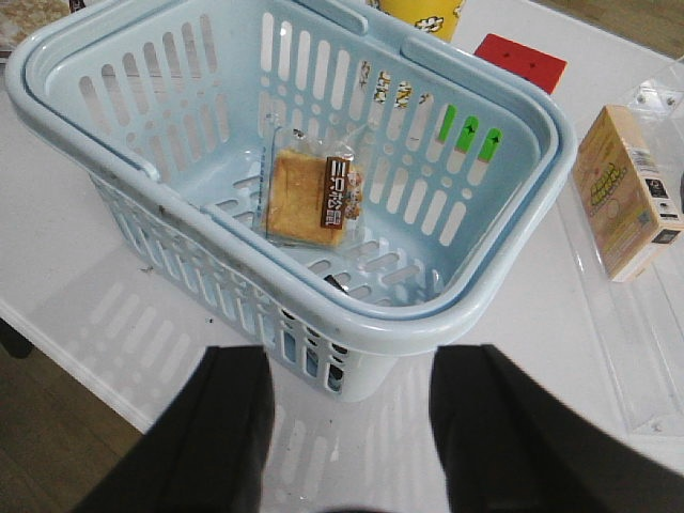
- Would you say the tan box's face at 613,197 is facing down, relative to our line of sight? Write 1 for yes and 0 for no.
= 0
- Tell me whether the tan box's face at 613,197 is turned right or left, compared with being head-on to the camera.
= left
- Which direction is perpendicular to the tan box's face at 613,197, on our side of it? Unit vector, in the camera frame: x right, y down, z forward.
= [-0.99, -0.07, -0.11]
